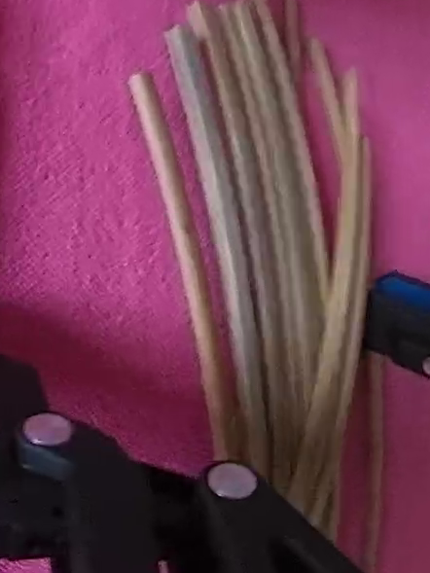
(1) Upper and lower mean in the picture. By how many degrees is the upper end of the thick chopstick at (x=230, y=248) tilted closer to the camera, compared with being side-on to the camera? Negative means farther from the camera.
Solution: 6
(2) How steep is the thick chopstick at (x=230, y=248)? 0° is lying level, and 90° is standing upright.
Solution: 0 degrees.
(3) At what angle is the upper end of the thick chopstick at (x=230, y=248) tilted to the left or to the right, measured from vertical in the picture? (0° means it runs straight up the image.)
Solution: To the left by 10 degrees.
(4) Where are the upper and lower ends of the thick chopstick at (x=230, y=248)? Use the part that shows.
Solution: (x=175, y=26) and (x=256, y=473)
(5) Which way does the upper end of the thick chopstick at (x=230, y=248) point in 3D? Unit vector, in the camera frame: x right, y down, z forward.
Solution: x=-0.19, y=-0.97, z=-0.14
